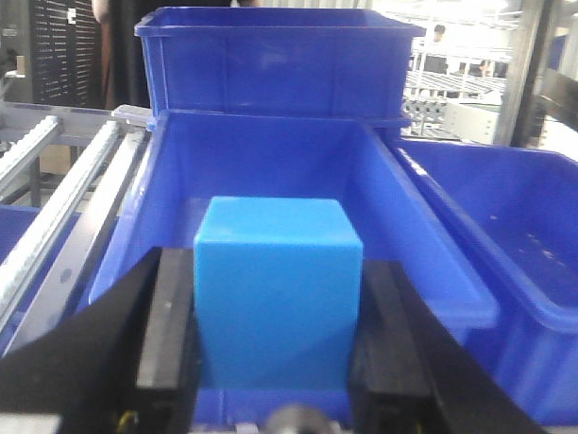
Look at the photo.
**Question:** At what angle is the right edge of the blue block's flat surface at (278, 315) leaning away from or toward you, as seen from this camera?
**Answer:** 2° away from me.

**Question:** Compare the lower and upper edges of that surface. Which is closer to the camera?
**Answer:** The upper edge.

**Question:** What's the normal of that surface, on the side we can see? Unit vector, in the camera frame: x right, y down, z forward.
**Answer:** x=0.05, y=0.43, z=-0.90

